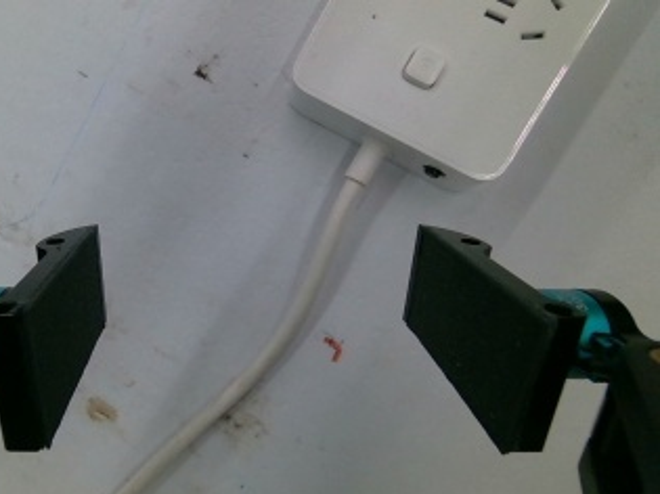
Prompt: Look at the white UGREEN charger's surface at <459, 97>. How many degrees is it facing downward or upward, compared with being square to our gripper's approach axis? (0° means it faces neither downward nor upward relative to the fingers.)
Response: up by 17 deg

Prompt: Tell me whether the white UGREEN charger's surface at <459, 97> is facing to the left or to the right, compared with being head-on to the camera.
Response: right

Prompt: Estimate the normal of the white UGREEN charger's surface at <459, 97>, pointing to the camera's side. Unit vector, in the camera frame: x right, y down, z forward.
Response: [0.09, 0.00, -1.00]

